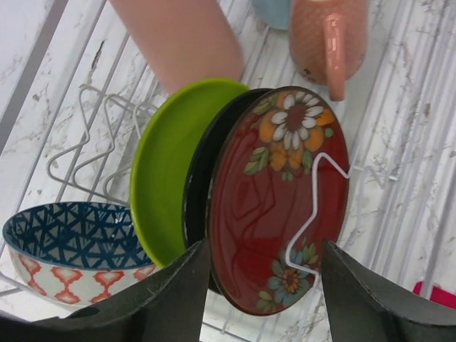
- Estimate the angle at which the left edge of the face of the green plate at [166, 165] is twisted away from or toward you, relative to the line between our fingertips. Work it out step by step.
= Normal (right, down, forward): x=0.65, y=0.09, z=-0.75
Line between the fingertips: x=0.99, y=-0.01, z=-0.12
Result: 47 degrees toward
